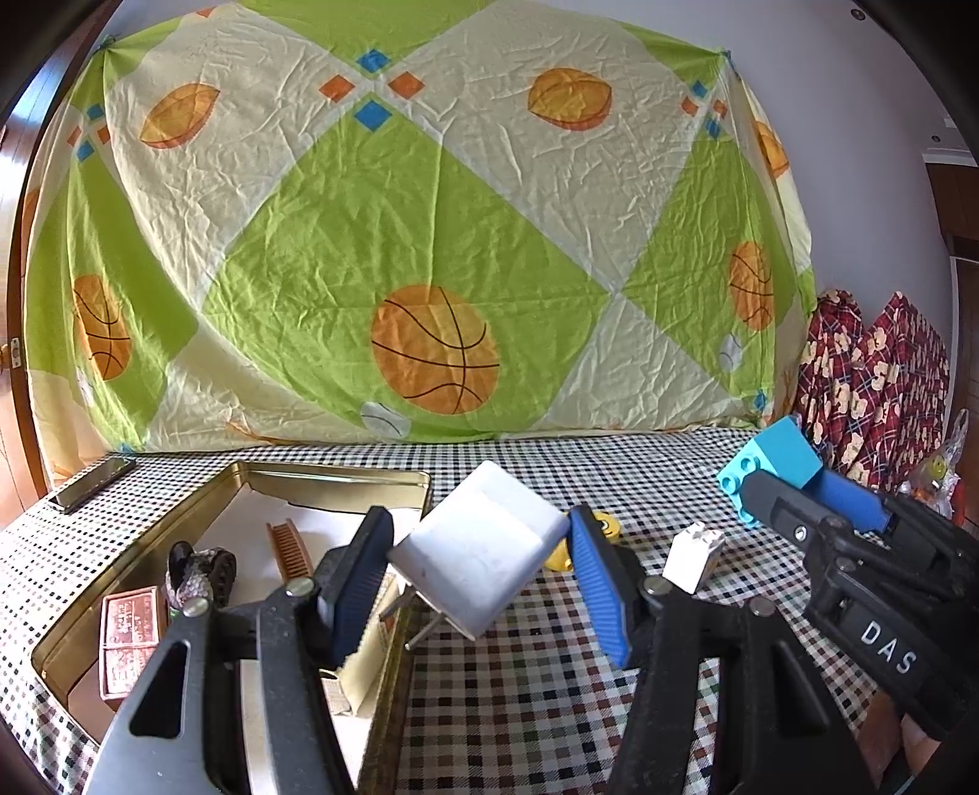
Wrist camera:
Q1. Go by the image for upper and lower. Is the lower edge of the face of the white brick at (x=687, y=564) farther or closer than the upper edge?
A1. Farther.

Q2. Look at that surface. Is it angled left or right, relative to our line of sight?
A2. Left.

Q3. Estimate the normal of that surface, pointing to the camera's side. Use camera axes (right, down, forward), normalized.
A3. (-0.85, 0.14, -0.51)

